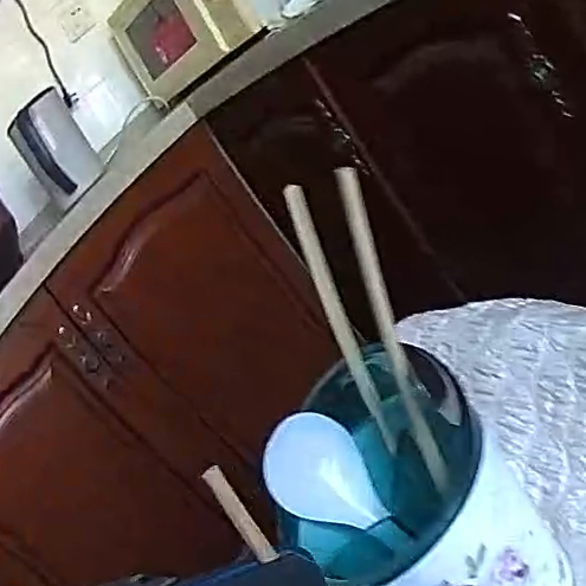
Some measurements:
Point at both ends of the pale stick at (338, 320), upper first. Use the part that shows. (290, 183) and (395, 453)
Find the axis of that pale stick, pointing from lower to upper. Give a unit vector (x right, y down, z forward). [-0.38, -0.92, -0.09]
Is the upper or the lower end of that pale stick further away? Lower.
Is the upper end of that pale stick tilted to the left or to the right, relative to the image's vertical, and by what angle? 21° left.
